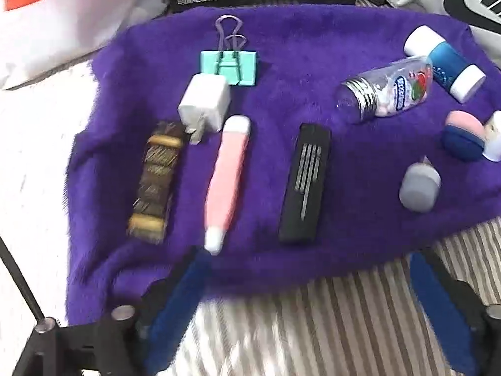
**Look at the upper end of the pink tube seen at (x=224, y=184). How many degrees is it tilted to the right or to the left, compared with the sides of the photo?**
12° right

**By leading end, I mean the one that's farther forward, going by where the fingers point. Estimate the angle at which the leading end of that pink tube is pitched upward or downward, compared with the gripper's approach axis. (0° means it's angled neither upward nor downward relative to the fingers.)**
45° up

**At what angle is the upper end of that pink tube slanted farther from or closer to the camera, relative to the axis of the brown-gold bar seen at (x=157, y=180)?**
3° closer

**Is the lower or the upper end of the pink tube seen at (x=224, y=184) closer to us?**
lower

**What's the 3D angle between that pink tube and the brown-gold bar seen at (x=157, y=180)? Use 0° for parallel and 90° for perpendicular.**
5°

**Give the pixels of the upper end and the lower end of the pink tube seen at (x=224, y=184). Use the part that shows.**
(x=240, y=115) and (x=211, y=254)

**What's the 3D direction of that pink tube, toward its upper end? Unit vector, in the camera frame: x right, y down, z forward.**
x=0.15, y=-0.90, z=0.41

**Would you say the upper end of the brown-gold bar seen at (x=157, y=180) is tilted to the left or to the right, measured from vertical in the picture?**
right

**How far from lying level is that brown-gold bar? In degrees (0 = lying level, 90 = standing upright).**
0°

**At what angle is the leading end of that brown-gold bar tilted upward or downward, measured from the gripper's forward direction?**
44° up

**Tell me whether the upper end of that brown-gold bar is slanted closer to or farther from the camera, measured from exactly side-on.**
farther

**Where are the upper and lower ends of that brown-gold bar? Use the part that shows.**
(x=173, y=119) and (x=145, y=242)

